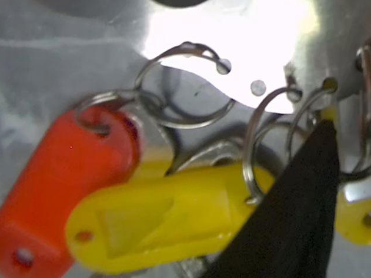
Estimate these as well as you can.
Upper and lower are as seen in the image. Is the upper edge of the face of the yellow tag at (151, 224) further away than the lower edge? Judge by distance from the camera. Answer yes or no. No.
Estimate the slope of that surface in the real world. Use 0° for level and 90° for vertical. 4°.
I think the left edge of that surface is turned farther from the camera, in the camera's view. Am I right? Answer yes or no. Yes.
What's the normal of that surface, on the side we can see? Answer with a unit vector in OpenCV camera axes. (-0.39, 0.43, -0.82)
